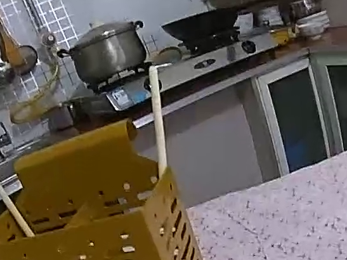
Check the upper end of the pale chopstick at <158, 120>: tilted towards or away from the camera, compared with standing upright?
away
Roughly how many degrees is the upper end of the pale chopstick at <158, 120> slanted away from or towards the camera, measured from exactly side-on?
away by 20°
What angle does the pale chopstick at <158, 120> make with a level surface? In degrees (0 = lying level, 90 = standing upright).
55°
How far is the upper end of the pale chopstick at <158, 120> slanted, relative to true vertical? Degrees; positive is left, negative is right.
-17
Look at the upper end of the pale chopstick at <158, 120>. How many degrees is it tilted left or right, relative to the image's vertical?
left by 6°
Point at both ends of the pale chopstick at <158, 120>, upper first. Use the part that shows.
<152, 65> and <163, 177>
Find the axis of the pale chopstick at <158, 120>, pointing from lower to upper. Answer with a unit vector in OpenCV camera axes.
[-0.09, -0.95, 0.31]
